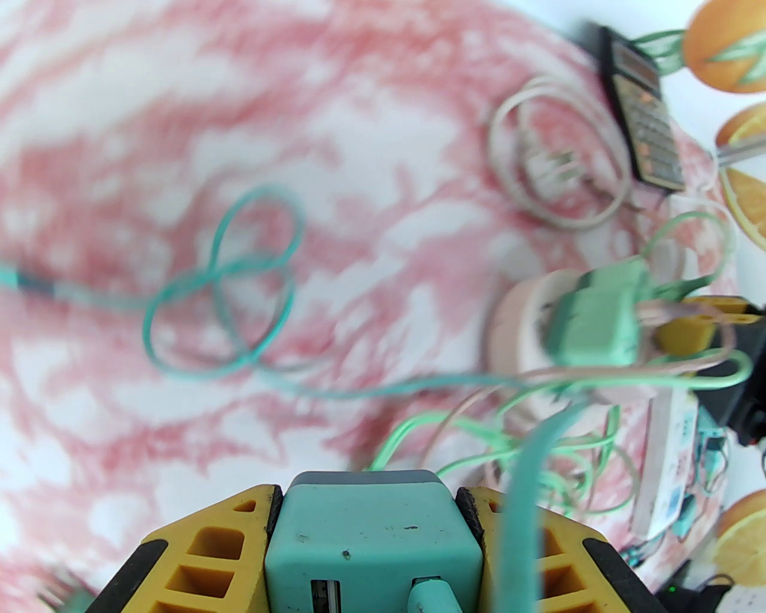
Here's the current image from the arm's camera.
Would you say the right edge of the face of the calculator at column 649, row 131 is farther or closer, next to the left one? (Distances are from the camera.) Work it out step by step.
Normal (right, down, forward): (0.40, 0.02, -0.92)
Result: farther
